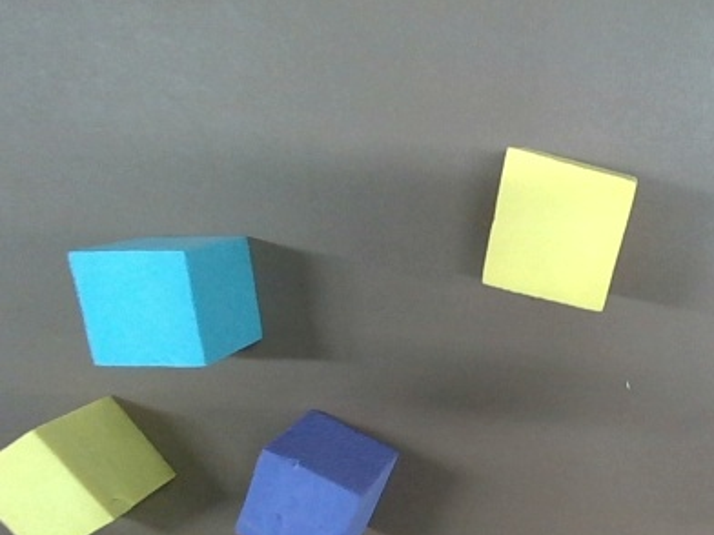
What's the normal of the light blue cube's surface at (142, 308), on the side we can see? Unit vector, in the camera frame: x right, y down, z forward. (-0.37, 0.16, -0.91)
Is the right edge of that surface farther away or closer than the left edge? Closer.
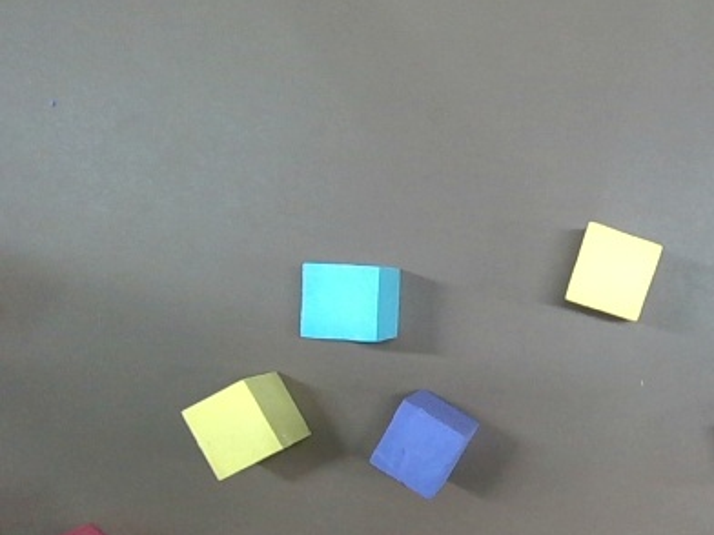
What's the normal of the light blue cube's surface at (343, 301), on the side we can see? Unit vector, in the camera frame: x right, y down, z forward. (-0.34, -0.04, -0.94)
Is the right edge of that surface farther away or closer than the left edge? Closer.
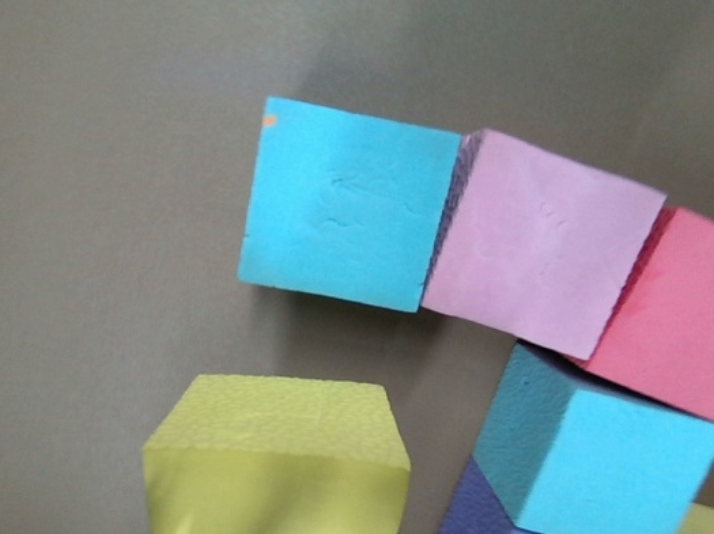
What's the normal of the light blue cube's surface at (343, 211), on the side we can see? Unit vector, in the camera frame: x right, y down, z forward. (0.09, 0.14, -0.99)
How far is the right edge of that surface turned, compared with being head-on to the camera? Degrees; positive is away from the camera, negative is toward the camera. 4
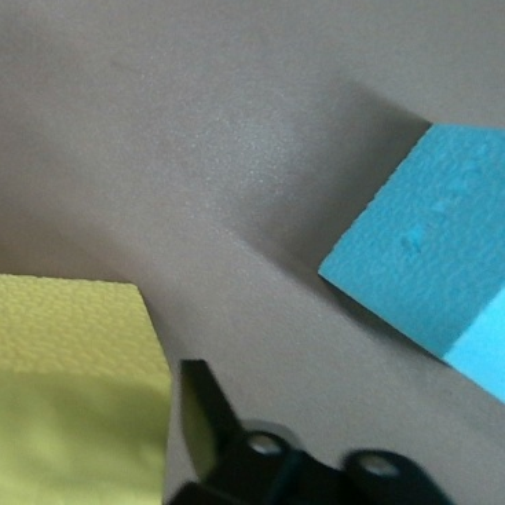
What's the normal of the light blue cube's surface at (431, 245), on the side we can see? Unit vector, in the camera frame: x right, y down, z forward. (-0.71, -0.52, -0.46)
